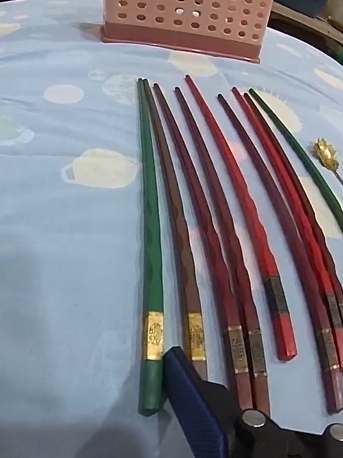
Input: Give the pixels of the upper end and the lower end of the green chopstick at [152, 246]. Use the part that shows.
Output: [139, 78] and [148, 415]
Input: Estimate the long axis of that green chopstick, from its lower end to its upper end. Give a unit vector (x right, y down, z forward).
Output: x=-0.06, y=-0.79, z=0.61
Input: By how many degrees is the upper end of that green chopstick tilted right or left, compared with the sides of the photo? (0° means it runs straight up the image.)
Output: 2 degrees left
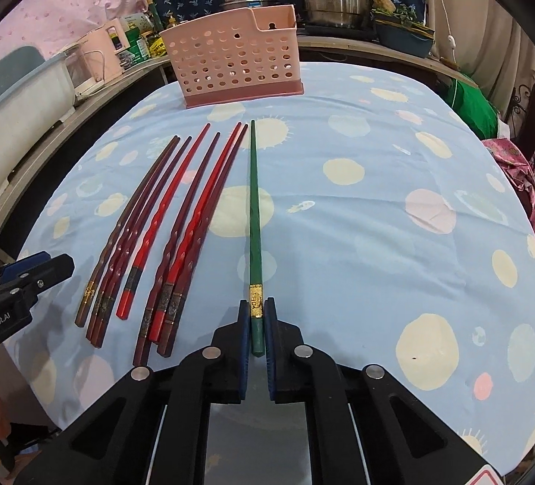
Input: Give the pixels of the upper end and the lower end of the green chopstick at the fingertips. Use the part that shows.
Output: [252, 120] and [257, 356]
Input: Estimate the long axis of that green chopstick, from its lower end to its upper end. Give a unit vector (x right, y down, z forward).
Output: x=-0.05, y=-0.82, z=0.57
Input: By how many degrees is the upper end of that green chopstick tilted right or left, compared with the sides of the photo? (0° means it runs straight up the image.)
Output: 1 degree left
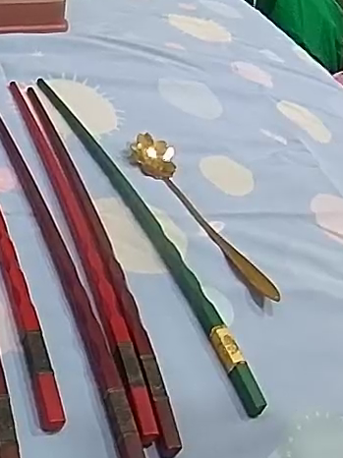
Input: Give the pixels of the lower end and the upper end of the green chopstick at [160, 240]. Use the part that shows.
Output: [259, 414] and [38, 80]
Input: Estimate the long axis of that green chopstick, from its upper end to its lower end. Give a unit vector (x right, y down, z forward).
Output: x=0.48, y=0.65, z=-0.58
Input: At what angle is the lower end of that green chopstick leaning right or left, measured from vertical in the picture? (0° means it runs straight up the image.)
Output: 33 degrees right
